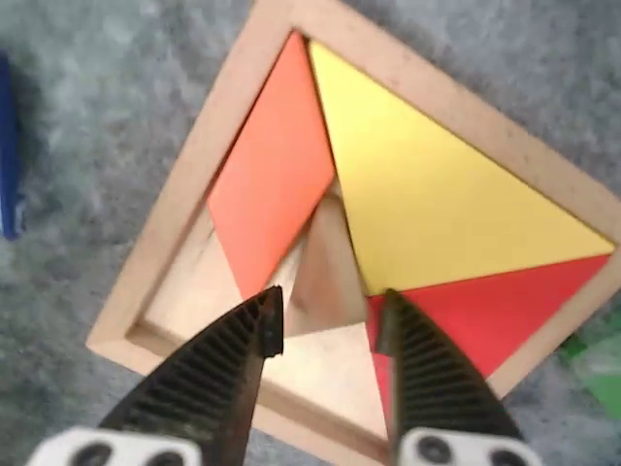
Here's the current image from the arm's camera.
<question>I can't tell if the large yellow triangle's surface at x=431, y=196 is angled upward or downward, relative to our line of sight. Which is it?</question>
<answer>Down.</answer>
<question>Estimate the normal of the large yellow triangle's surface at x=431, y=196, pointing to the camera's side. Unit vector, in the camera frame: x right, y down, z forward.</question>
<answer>(-0.05, 0.37, -0.93)</answer>
